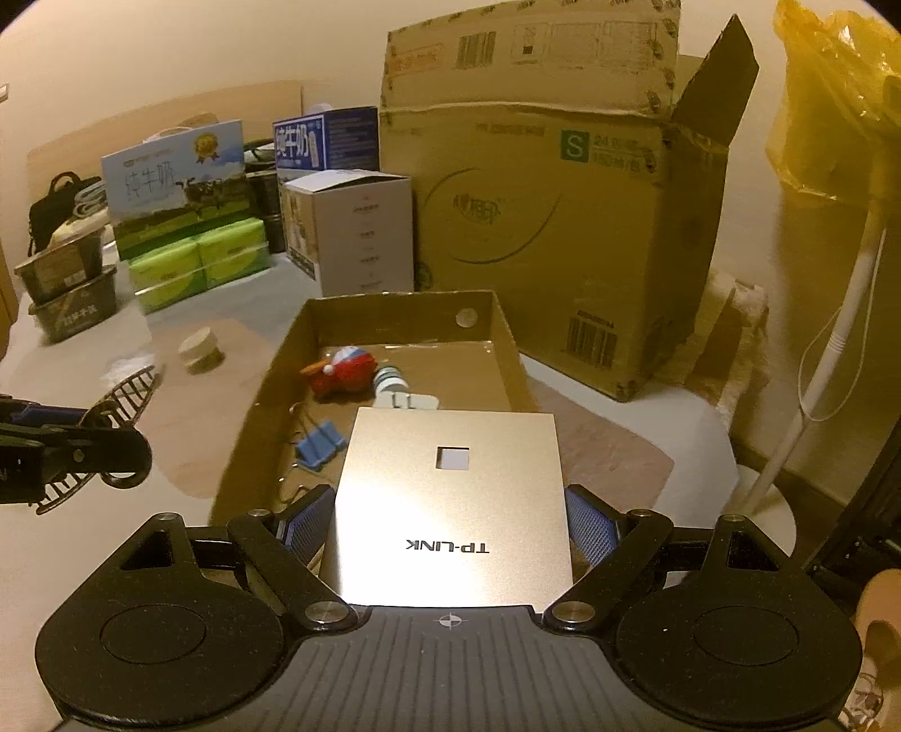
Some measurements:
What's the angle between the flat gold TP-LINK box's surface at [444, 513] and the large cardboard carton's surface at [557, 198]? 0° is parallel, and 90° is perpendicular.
82°

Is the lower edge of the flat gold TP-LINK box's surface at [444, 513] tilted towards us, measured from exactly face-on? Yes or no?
yes

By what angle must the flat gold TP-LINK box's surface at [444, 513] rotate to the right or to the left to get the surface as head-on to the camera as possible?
turn it 1° right

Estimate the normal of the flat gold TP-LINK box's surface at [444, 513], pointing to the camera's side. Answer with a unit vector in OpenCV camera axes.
[0.00, -0.73, -0.68]

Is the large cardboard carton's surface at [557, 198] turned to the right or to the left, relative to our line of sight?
left

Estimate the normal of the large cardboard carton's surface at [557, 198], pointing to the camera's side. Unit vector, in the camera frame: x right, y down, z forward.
[-0.72, 0.36, -0.59]

